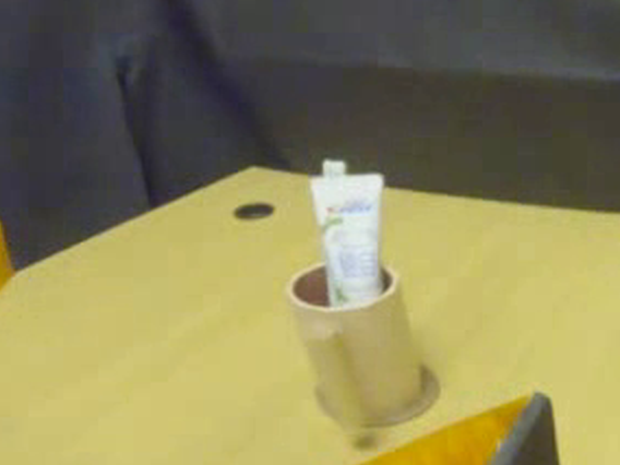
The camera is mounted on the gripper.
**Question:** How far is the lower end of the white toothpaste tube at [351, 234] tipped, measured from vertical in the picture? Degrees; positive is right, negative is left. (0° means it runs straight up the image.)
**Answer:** 6

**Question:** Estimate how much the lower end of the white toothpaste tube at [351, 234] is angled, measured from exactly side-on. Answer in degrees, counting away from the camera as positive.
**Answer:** 4

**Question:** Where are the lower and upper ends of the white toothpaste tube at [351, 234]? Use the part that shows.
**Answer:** [360, 305] and [345, 162]

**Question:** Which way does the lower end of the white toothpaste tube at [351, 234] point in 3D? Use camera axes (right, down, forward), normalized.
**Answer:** (0.07, 1.00, 0.06)

